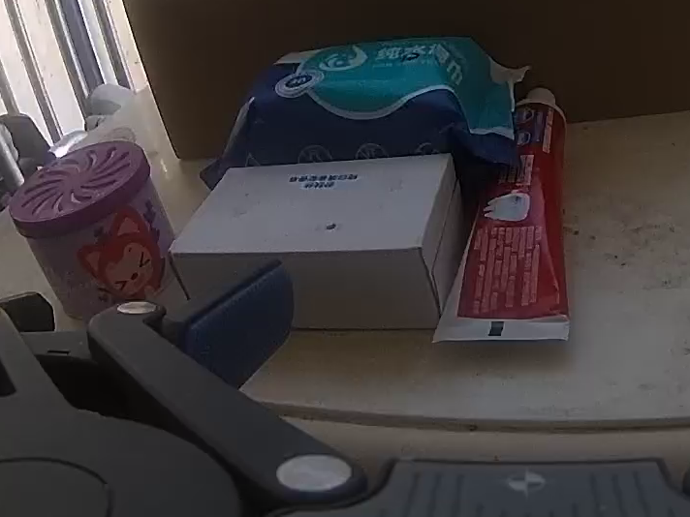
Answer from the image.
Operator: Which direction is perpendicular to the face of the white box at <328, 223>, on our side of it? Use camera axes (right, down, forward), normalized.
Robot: [-0.26, -0.77, -0.59]
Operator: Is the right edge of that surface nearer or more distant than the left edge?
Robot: Nearer.
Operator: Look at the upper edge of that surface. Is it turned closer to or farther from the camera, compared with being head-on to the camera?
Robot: Farther.
